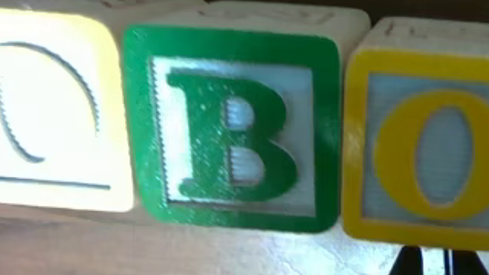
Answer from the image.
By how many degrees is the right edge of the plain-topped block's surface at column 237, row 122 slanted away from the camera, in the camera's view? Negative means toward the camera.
-21
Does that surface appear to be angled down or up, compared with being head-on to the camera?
Down.
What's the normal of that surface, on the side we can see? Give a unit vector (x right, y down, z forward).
x=-0.32, y=0.36, z=-0.87
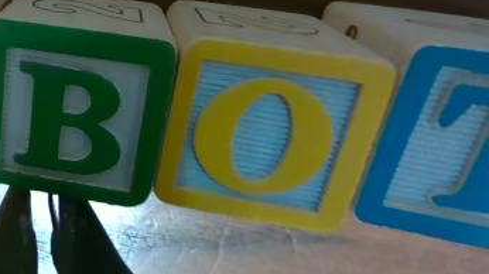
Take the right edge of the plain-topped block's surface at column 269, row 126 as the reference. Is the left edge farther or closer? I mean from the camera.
Closer.
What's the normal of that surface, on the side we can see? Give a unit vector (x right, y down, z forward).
x=0.22, y=0.45, z=-0.86
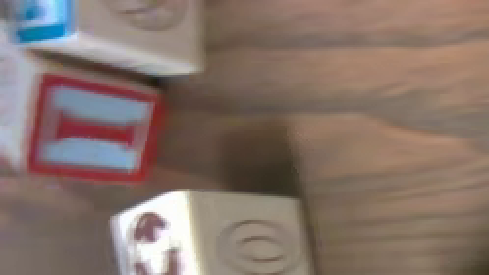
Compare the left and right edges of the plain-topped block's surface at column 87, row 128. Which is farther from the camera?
Right.
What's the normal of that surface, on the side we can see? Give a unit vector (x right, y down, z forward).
x=0.45, y=0.39, z=-0.80
